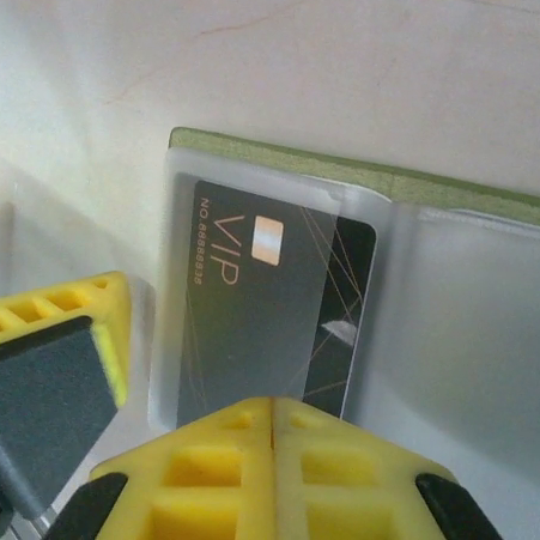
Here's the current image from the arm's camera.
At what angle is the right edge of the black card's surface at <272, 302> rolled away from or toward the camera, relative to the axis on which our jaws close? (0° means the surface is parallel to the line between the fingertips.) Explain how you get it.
Normal (right, down, forward): (-0.61, 0.18, -0.78)
Line between the fingertips: (1.00, 0.01, 0.00)
Result: 37 degrees toward
